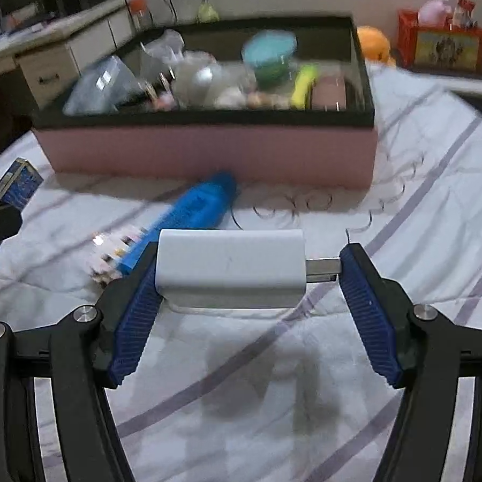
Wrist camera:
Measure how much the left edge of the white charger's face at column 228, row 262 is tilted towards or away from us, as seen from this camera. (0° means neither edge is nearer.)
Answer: 7° away.
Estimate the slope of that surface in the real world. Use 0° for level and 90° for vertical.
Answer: 18°.
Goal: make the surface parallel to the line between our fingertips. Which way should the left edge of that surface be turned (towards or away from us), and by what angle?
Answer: Turn it 3° towards us.
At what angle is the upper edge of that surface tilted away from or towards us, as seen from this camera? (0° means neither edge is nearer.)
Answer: 16° away.
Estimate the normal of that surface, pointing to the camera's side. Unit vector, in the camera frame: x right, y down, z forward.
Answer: [-0.08, -0.34, -0.94]
